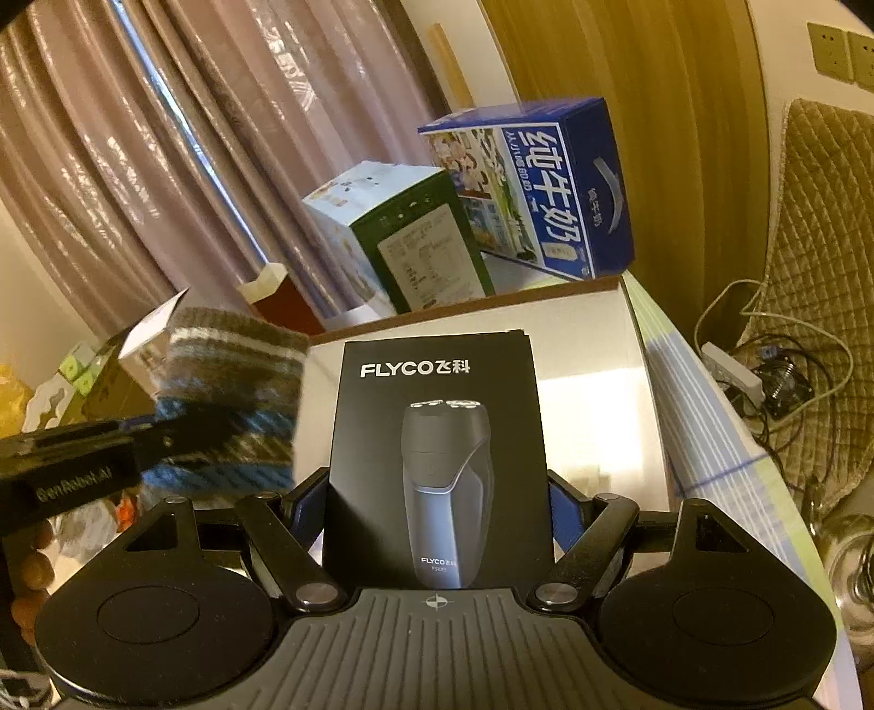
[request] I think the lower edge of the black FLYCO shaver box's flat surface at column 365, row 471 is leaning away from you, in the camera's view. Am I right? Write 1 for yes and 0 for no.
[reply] 0
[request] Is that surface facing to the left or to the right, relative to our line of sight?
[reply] To the left
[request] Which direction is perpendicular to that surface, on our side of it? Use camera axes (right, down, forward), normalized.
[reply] [-0.10, -0.56, -0.82]
